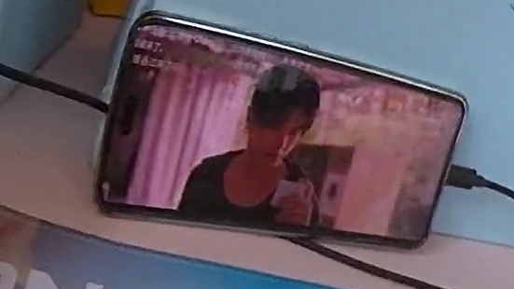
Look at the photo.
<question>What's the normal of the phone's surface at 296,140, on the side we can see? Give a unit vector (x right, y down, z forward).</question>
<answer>(0.23, 0.19, -0.95)</answer>
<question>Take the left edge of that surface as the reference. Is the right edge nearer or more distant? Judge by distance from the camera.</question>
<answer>more distant</answer>
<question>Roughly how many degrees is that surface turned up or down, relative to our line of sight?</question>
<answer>11° down</answer>
